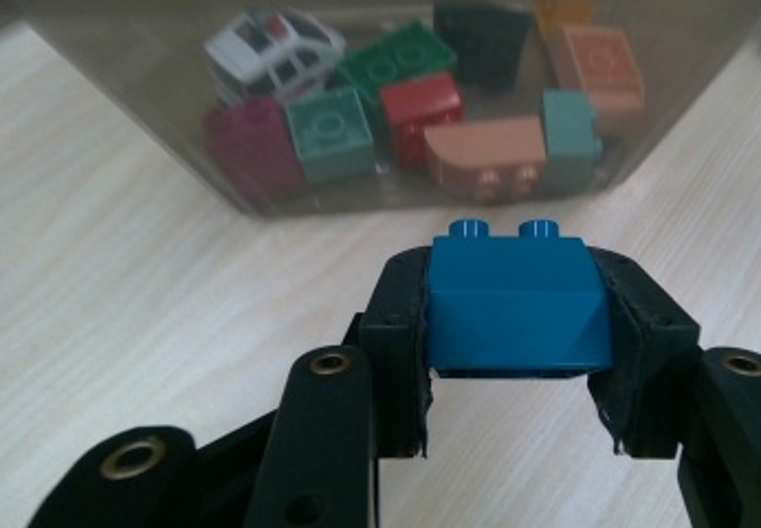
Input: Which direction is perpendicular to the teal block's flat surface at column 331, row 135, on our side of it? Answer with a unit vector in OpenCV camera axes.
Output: x=0.03, y=0.94, z=-0.33
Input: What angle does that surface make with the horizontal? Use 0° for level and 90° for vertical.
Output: 85 degrees
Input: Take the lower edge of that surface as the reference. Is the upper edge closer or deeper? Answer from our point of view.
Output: Closer
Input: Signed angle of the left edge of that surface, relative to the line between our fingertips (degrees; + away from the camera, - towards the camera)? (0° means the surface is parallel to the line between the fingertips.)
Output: -5
